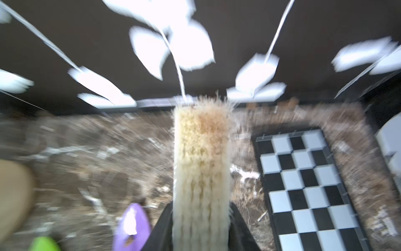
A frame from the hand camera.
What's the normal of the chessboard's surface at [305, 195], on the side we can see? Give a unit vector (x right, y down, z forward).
x=-0.07, y=-0.38, z=-0.92
